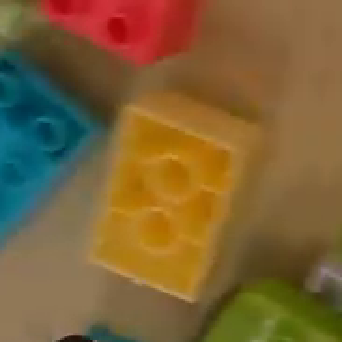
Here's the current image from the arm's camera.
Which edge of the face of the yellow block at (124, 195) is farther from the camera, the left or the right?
The left edge.
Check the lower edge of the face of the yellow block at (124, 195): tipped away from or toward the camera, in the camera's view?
Away from the camera.
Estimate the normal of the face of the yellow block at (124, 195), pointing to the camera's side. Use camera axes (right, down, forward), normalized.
(-0.40, 0.28, -0.87)
